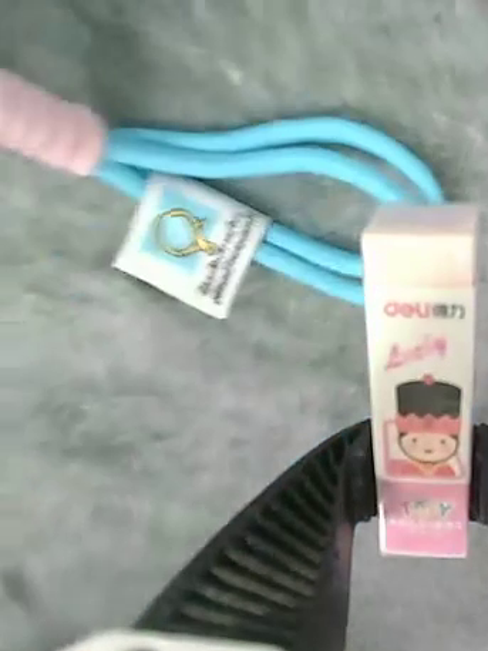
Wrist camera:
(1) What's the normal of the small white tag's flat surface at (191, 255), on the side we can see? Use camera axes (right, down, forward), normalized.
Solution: x=-0.34, y=0.35, z=-0.87
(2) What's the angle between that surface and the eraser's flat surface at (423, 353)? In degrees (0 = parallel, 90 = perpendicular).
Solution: 8 degrees.
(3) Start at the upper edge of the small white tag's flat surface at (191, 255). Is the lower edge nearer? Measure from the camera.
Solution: Nope.
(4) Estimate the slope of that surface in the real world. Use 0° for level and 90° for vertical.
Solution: 6 degrees.
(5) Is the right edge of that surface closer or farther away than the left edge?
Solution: Closer.
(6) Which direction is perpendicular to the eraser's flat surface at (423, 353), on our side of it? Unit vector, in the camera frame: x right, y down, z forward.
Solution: x=-0.39, y=0.46, z=-0.80
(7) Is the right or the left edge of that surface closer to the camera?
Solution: The right edge.
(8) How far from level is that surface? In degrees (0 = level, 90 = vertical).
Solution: 3 degrees.
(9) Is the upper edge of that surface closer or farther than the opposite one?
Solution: Closer.
